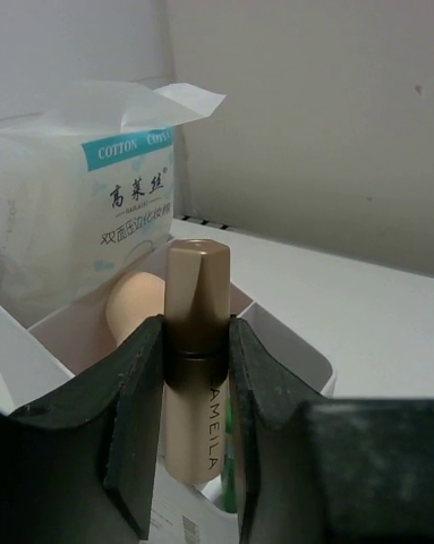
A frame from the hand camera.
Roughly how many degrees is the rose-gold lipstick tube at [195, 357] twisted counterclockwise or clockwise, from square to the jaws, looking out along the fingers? 2 deg CW
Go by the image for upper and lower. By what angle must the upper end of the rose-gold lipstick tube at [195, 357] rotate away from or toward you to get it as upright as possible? turn it 17 deg toward me
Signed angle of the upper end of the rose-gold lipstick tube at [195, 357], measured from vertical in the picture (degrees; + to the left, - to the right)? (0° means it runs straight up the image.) -1
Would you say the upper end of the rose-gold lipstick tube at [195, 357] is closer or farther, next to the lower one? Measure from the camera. closer
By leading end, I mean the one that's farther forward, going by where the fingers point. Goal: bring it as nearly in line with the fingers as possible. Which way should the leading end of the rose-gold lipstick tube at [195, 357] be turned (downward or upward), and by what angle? turn it 54 deg down
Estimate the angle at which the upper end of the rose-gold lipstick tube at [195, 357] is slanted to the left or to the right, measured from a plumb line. 6 deg right
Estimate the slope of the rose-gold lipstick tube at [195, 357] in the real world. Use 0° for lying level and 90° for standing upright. 73 deg
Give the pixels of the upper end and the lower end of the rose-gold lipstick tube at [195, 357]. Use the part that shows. [196, 240] and [194, 484]
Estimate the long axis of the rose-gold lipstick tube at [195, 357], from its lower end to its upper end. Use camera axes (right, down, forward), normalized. x=0.02, y=-0.97, z=-0.23
